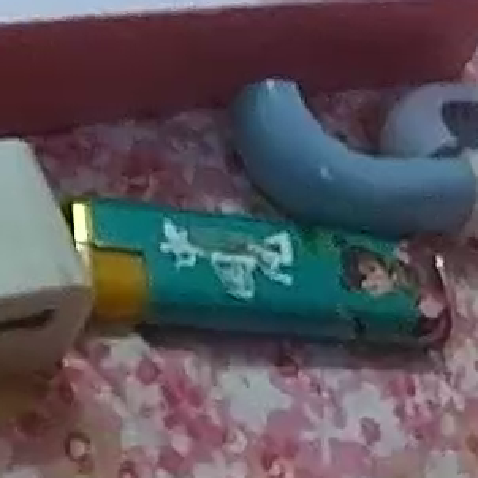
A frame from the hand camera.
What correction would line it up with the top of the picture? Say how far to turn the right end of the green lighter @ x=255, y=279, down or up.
turn it up by 6 degrees
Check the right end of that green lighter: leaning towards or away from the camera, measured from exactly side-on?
away
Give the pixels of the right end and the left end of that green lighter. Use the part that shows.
x=451, y=300 and x=57, y=259
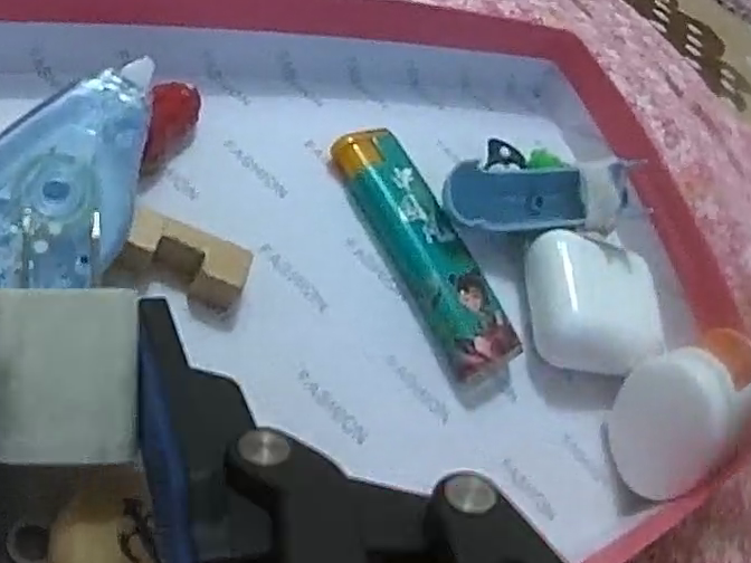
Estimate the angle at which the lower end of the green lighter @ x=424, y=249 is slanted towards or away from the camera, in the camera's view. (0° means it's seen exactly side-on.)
towards by 15 degrees
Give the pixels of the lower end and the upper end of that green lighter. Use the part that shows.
x=491, y=372 and x=349, y=129
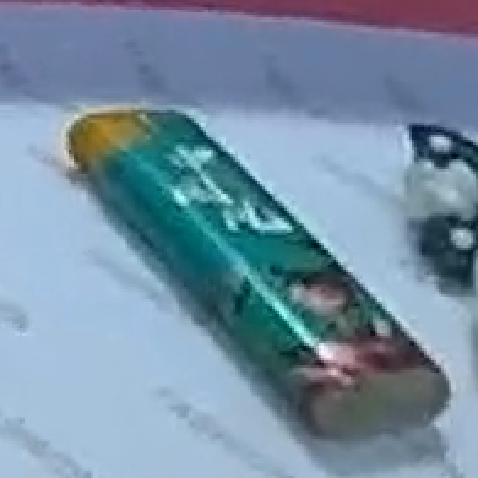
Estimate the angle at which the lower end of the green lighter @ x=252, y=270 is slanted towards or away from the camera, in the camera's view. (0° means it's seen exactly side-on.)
towards by 43 degrees
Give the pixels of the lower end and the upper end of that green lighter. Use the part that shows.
x=403, y=446 and x=92, y=102
